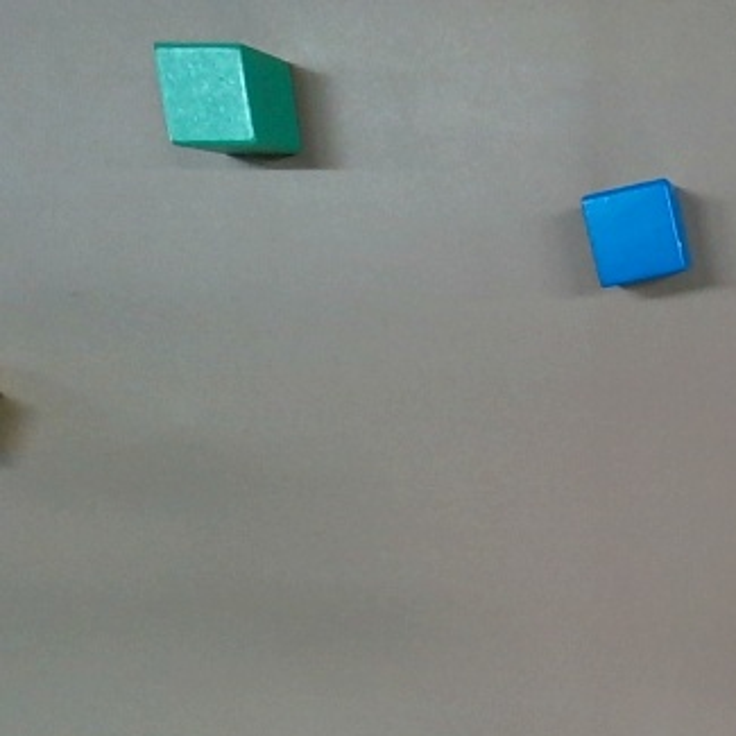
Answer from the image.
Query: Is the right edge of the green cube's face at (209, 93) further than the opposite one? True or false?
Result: False
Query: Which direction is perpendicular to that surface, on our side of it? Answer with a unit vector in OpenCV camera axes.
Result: x=-0.39, y=0.15, z=-0.91
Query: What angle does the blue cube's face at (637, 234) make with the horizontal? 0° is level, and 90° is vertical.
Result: 1°
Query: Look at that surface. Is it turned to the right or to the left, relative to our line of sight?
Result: To the left
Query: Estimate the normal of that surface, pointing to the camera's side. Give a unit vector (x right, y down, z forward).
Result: x=-0.42, y=0.12, z=-0.90
